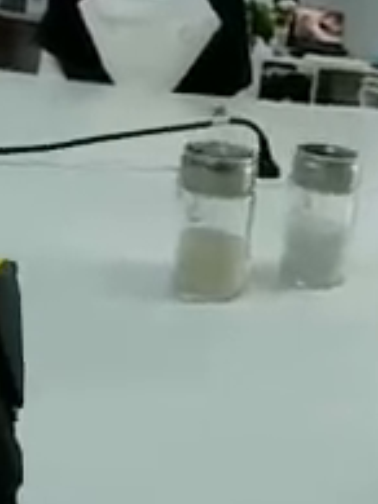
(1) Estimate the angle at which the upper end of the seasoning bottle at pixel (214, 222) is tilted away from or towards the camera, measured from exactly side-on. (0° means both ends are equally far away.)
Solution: 18 deg towards
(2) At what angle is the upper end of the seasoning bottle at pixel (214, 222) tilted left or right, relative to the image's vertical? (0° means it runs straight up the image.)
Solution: 4 deg right
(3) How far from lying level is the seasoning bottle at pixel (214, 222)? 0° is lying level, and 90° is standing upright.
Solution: 86 deg
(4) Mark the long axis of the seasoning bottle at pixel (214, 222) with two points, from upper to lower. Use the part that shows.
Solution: (220, 142) and (209, 302)
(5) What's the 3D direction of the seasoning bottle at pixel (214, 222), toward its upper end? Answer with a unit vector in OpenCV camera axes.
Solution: x=0.07, y=-0.93, z=-0.35
